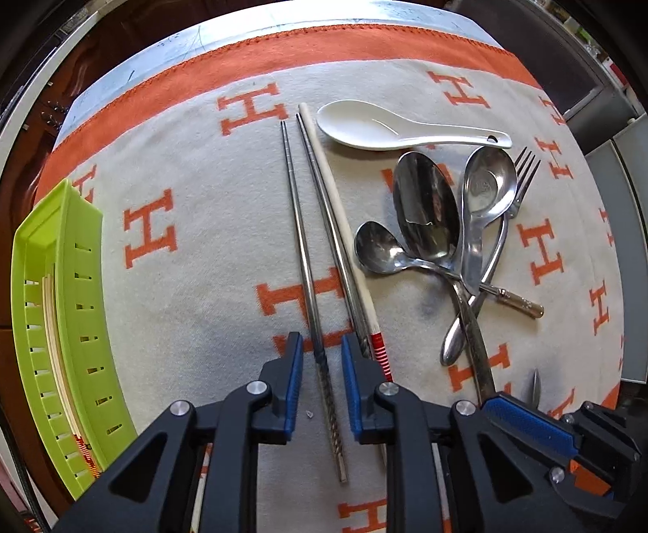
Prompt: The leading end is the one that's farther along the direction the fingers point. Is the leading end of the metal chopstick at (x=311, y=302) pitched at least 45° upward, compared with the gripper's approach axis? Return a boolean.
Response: True

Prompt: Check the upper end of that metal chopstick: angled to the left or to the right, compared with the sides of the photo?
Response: Left.

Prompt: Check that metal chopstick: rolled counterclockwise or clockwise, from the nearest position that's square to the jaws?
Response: CCW.

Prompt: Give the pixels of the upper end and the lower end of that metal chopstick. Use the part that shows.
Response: (x=283, y=120) and (x=343, y=482)

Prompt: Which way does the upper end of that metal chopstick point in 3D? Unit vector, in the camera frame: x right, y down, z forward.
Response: (-0.17, -0.98, 0.14)

